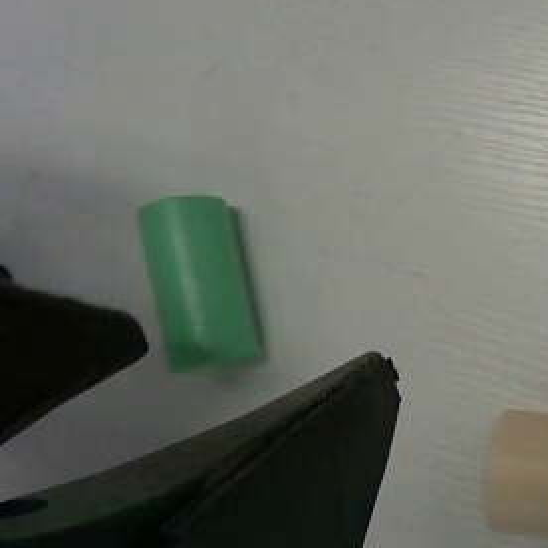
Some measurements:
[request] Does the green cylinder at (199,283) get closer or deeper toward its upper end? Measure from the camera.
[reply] Deeper.
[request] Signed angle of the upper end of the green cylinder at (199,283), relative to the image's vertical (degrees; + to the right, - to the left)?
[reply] -11
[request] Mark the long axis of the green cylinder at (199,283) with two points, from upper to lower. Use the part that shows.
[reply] (182,196) and (216,369)
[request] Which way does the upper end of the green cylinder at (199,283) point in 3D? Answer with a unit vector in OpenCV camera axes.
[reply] x=-0.18, y=-0.97, z=0.16
